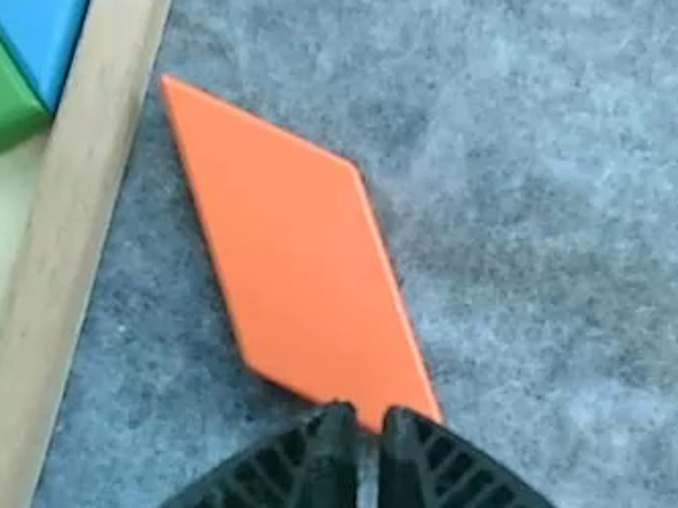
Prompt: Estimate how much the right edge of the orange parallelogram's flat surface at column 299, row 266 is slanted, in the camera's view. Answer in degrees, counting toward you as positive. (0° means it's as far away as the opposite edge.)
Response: 2

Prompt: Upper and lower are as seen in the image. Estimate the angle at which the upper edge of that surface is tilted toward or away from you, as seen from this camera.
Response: Away by 8 deg.

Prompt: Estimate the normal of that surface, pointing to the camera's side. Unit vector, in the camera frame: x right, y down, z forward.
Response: [0.00, -0.15, -0.99]

